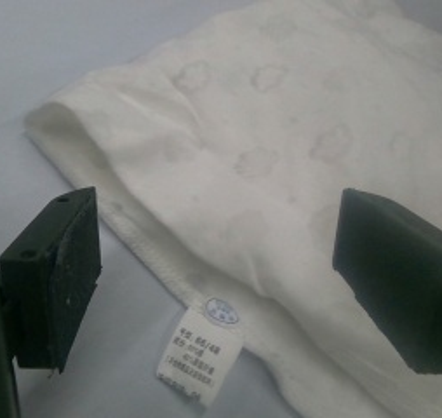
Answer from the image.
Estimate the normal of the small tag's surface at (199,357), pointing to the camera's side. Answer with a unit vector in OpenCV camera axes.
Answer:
(0.38, -0.46, -0.81)
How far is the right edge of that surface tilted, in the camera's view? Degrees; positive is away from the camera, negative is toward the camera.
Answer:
20
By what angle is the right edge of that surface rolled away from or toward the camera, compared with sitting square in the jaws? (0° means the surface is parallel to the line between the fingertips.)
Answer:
17 degrees away.
